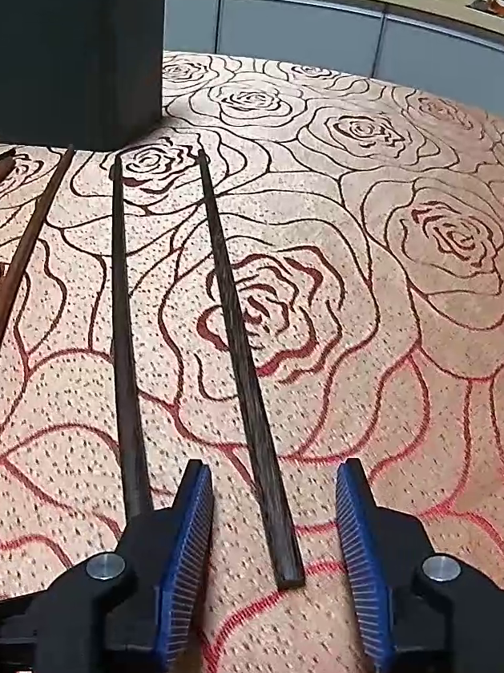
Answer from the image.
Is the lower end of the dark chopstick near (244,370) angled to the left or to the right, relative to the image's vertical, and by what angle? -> 12 degrees right
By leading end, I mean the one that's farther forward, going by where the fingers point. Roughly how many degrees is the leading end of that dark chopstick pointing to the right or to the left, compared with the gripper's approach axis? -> 13 degrees left
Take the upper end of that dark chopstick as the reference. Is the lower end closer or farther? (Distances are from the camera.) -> closer
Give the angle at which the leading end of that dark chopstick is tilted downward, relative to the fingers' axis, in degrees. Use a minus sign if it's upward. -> -32
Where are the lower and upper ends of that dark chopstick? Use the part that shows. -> (292,588) and (201,150)
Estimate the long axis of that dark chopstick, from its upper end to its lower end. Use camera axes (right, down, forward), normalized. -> [0.16, 0.69, -0.70]
